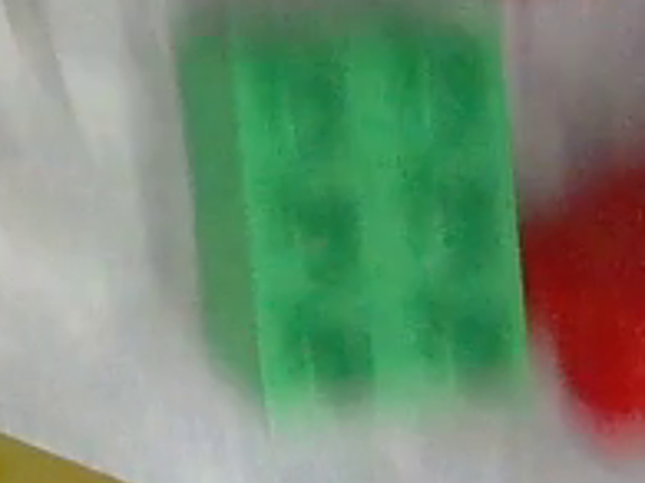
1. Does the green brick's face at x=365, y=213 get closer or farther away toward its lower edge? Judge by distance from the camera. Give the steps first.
Normal (right, down, forward): (0.40, 0.21, -0.89)
Result: Farther away.
